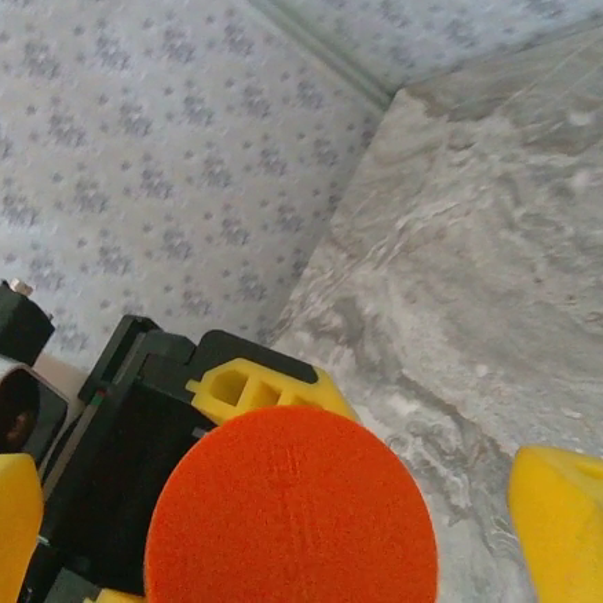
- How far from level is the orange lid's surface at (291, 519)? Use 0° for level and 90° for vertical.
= 58°
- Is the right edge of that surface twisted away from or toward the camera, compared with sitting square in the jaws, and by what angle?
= 3° away from the camera
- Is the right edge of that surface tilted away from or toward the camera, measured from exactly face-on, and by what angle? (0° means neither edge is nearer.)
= 5° away from the camera
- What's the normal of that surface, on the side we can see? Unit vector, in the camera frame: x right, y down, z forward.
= x=0.10, y=-0.41, z=-0.90
